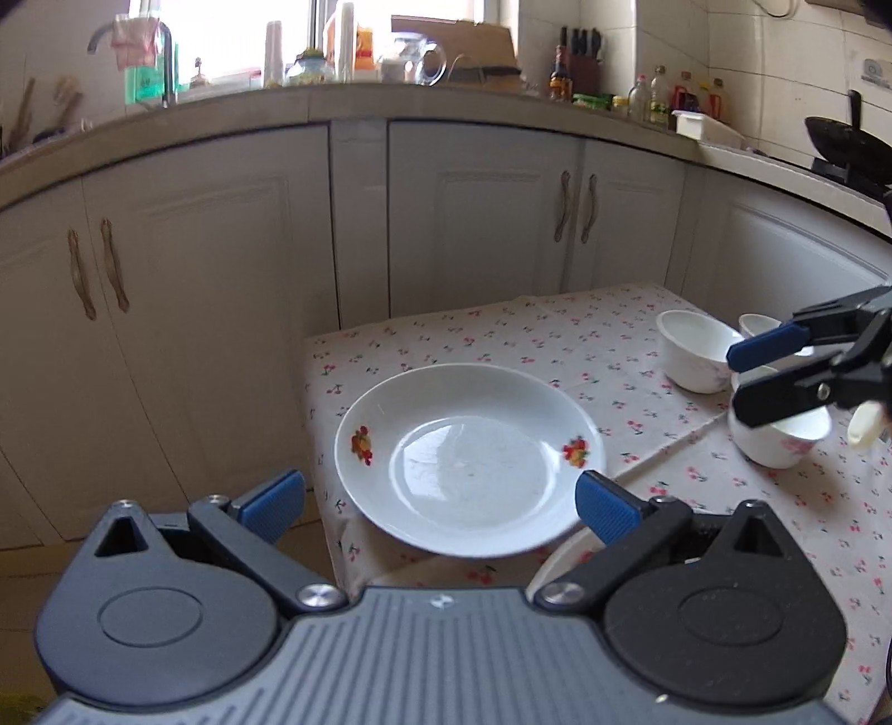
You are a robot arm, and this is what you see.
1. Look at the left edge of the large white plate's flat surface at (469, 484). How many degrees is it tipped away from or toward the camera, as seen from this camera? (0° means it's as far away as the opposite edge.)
6 degrees toward
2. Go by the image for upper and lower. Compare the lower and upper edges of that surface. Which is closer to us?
lower
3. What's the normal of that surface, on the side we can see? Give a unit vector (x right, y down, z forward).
[0.04, -0.84, -0.53]
